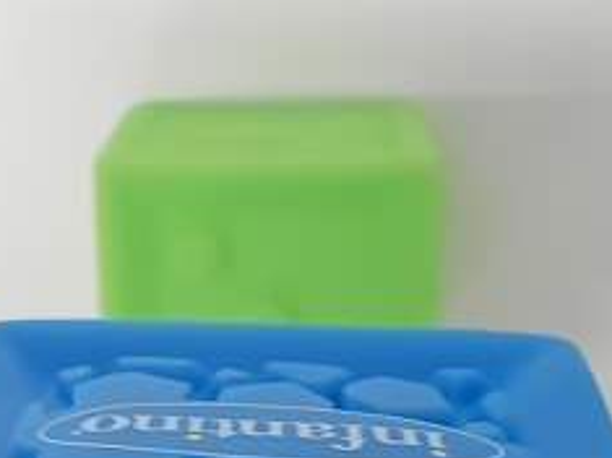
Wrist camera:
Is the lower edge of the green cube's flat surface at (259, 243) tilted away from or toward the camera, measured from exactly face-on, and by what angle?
away by 16°
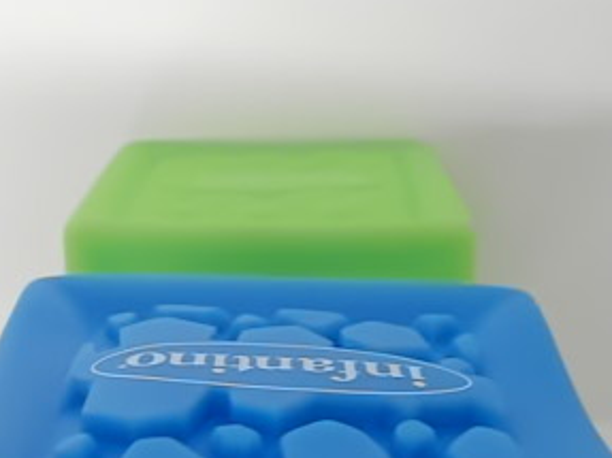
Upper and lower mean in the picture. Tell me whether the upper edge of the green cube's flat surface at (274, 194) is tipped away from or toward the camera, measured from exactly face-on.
away
